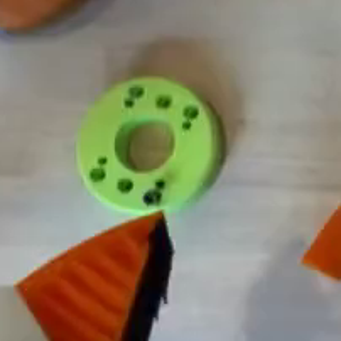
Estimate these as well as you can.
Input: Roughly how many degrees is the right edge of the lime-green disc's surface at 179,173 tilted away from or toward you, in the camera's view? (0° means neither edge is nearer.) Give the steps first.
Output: Normal (right, down, forward): x=-0.30, y=-0.23, z=-0.92
Result: 17 deg toward
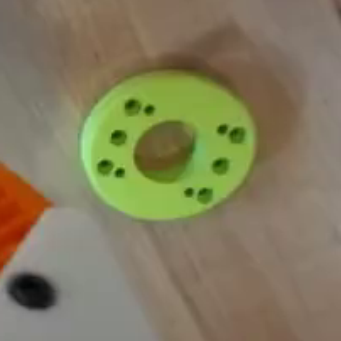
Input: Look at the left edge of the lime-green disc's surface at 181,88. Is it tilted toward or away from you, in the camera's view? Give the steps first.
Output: Normal (right, down, forward): x=0.32, y=0.33, z=-0.89
Result: Toward
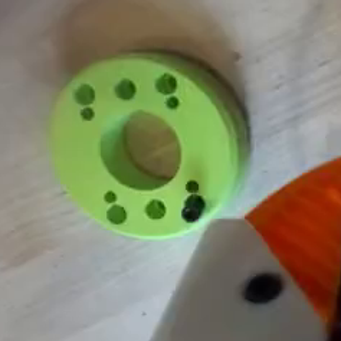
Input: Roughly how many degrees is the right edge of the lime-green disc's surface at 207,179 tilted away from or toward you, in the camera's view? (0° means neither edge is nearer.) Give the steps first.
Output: Normal (right, down, forward): x=-0.47, y=0.17, z=-0.87
Result: 25 deg toward
